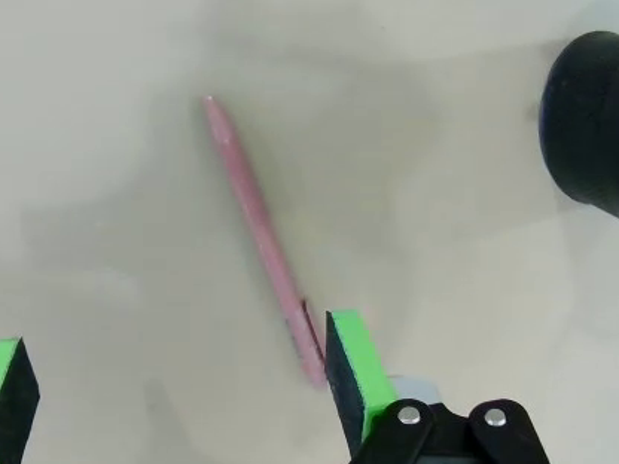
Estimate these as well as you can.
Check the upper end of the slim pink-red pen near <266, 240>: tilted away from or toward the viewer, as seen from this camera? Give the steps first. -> Ends: upper <205, 96>; lower <324, 385>
Axis, lower to upper (right, down, forward): x=-0.34, y=-0.87, z=-0.35
Result: Toward.
